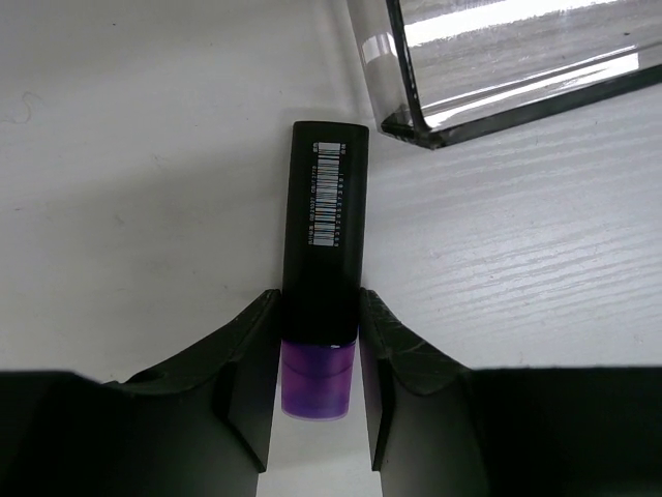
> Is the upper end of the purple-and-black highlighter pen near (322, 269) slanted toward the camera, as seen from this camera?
Yes
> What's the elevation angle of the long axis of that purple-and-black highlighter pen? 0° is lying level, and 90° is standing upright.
5°
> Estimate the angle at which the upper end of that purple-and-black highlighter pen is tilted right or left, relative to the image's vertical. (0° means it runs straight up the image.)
Right by 4°
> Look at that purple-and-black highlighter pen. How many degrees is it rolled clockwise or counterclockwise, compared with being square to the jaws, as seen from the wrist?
Clockwise by 6°
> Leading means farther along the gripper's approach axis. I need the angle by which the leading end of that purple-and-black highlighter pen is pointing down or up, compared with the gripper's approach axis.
Up by 51°
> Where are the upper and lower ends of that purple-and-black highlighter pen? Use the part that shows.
(333, 122) and (311, 419)
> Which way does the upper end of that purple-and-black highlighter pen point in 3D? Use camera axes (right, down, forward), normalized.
x=0.08, y=-0.98, z=-0.20
